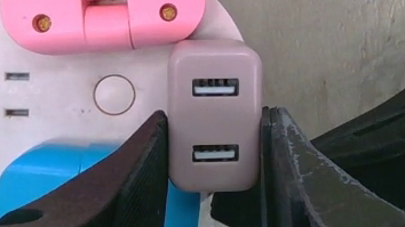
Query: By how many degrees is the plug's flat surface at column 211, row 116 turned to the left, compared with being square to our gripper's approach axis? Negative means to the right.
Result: -3
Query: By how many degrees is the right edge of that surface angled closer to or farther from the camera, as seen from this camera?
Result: 2° closer to the camera
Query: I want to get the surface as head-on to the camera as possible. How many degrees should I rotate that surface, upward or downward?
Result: turn it 13° upward
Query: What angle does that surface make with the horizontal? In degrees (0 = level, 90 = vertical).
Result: 13°
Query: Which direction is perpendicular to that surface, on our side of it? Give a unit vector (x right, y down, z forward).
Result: (-0.05, 0.21, -0.98)
